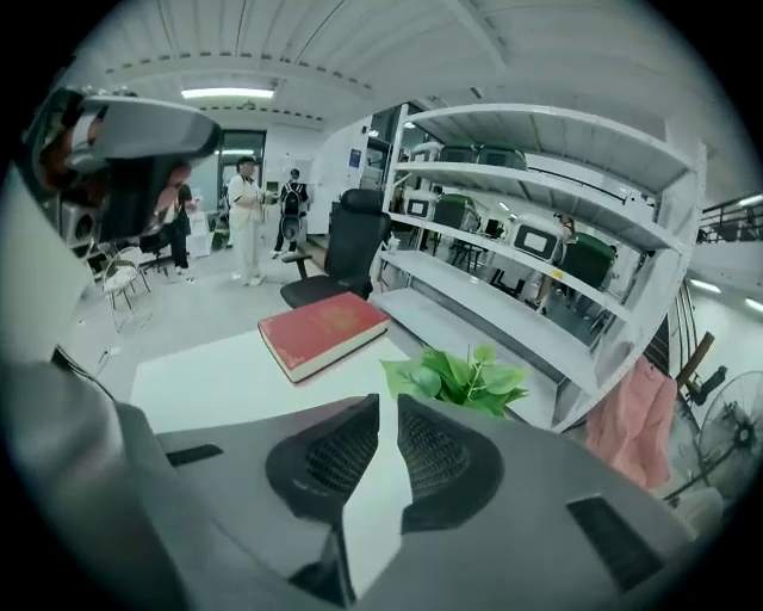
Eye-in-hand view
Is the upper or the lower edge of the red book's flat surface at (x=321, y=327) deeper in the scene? upper
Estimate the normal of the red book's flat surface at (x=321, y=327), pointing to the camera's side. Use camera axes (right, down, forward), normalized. (0.16, -0.86, -0.49)
